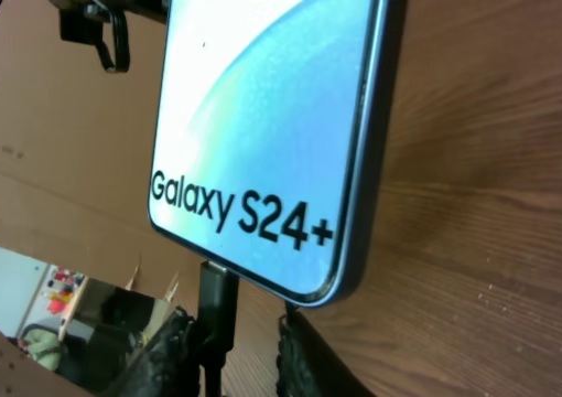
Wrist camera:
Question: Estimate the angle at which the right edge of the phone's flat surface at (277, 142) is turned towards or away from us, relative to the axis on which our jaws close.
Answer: towards us by 47°

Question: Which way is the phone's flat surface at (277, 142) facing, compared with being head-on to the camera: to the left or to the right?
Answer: to the left

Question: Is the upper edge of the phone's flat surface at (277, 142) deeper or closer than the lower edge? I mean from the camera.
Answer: deeper

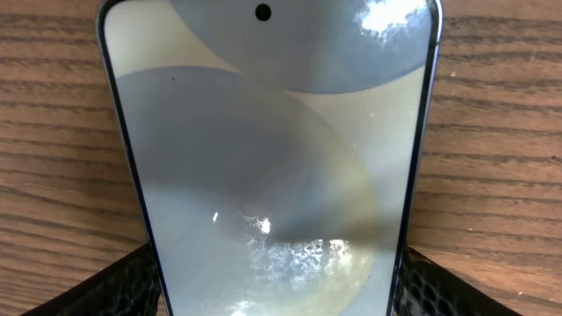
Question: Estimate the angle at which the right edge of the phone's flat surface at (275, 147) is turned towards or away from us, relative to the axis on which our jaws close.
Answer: towards us by 1°

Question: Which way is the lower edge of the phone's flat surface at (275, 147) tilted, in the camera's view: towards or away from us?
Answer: away from us

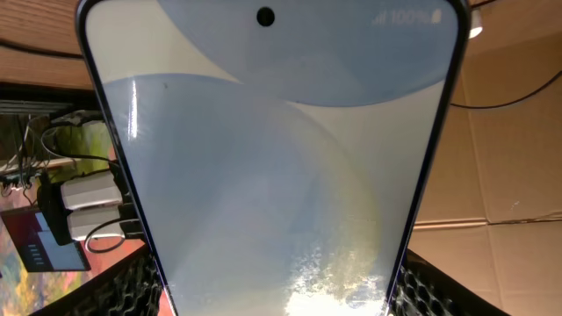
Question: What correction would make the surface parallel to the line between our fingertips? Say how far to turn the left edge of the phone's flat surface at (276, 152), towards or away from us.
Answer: turn it towards us by 2°

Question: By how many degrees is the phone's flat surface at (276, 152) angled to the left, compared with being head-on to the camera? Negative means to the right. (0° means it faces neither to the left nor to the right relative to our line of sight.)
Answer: 4

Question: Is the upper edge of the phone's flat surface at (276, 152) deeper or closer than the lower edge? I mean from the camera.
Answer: closer

